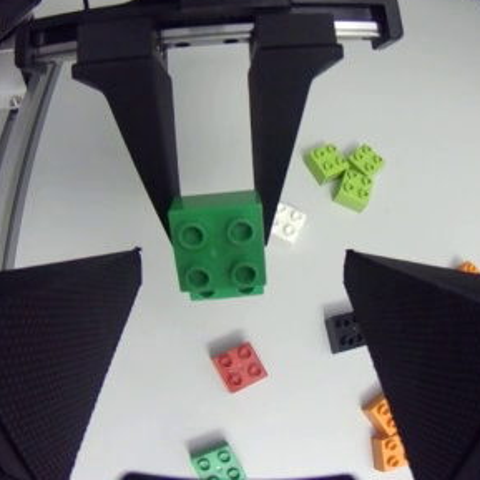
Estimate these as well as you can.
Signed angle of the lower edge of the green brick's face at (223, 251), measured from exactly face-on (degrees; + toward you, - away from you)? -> -19
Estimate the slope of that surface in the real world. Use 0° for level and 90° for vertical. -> 39 deg.
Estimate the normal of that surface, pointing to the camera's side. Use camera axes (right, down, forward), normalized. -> (0.05, 0.29, -0.95)
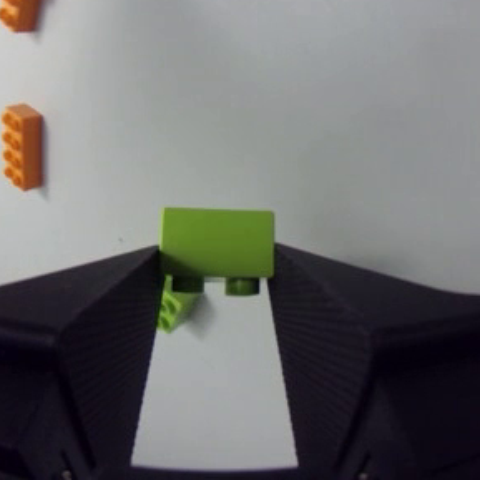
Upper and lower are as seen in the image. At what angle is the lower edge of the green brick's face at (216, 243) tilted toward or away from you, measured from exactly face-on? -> Toward me by 2 deg.
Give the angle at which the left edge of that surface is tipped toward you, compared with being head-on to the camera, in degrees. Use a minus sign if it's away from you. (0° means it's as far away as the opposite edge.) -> 0
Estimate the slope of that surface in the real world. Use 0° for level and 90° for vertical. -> 45 deg.
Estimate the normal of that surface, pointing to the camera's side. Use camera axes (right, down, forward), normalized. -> (0.06, -0.05, -1.00)
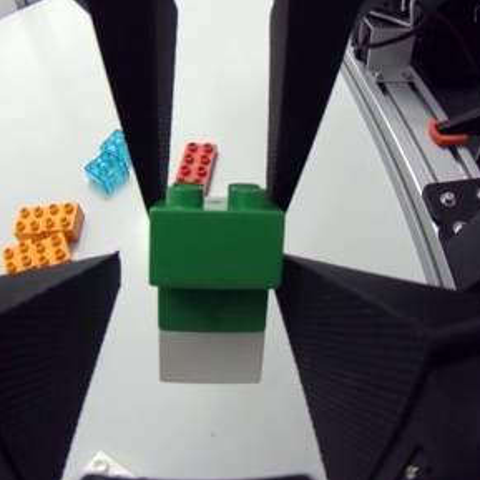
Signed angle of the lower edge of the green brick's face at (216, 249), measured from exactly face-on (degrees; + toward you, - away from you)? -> -14
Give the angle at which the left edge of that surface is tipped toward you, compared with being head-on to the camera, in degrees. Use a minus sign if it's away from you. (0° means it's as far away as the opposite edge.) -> 1
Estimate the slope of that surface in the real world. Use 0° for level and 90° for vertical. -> 46 deg.
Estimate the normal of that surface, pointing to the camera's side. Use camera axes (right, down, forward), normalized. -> (0.08, 0.22, -0.97)
